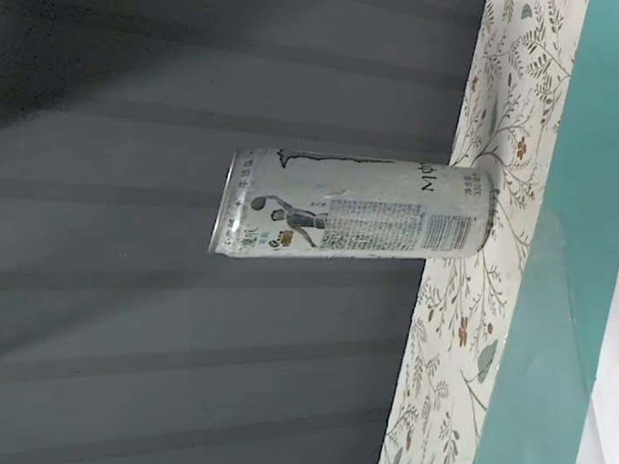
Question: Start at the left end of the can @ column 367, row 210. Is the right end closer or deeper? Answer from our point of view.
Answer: Deeper

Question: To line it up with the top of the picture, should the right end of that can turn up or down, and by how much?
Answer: Turn it 3 degrees up

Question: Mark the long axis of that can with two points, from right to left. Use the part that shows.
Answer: column 489, row 218 and column 220, row 201

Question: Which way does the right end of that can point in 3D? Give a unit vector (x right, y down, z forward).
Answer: x=0.99, y=0.14, z=0.10

